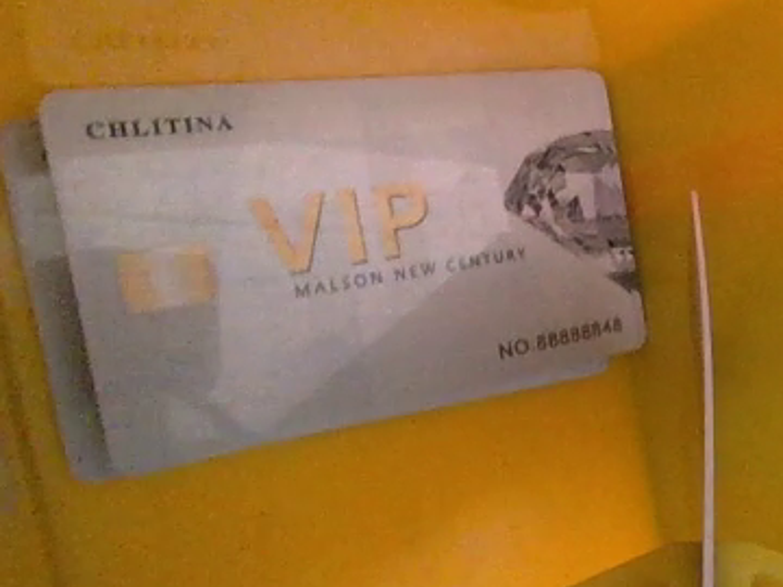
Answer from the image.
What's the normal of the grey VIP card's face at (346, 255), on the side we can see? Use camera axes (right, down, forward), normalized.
x=0.25, y=-0.02, z=-0.97

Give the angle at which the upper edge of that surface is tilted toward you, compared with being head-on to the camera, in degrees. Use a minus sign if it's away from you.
-3

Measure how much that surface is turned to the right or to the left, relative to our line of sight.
12° to the right

